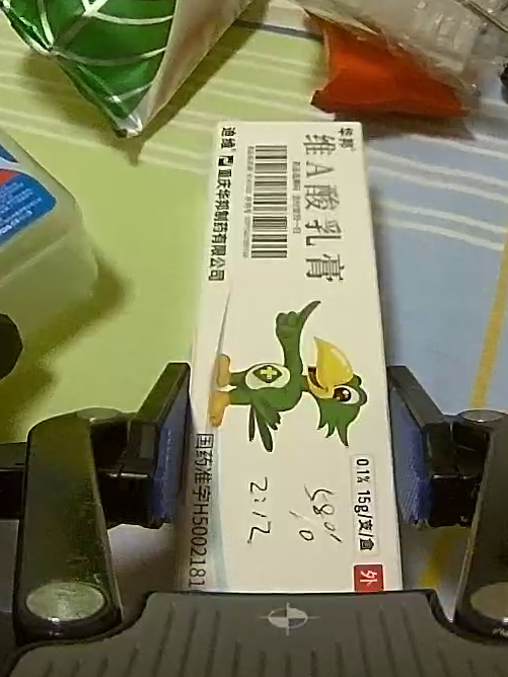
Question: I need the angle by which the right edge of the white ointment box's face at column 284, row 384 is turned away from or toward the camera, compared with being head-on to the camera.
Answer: 3 degrees toward

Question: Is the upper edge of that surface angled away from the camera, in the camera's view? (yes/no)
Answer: yes

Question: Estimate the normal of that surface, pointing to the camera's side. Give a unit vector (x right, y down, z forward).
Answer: x=-0.07, y=-0.55, z=-0.83

